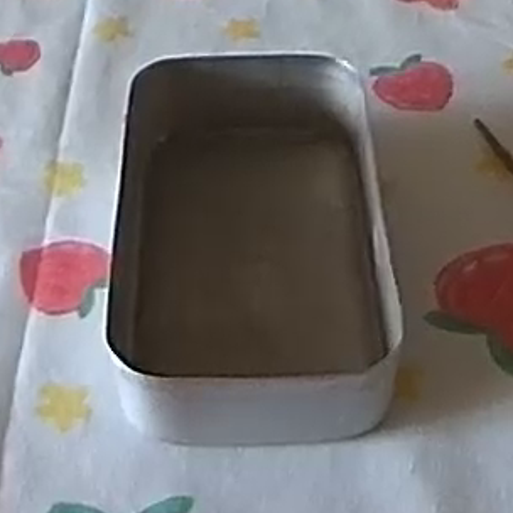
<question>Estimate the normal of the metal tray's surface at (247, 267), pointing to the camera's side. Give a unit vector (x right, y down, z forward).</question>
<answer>(0.01, -0.64, -0.77)</answer>
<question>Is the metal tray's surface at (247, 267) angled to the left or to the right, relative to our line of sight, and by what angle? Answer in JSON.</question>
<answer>{"direction": "none", "degrees": 0}</answer>
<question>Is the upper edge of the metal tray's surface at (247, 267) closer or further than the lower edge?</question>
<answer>Further.</answer>
